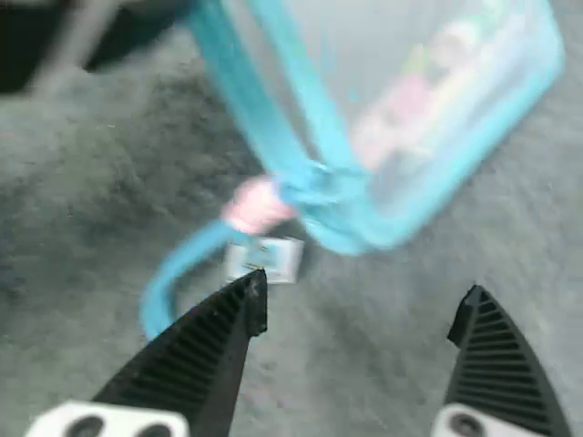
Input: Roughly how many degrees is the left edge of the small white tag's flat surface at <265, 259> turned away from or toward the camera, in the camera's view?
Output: 6 degrees toward the camera
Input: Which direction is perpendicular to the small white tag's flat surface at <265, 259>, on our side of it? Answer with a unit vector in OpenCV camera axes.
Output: [0.17, -0.02, -0.99]
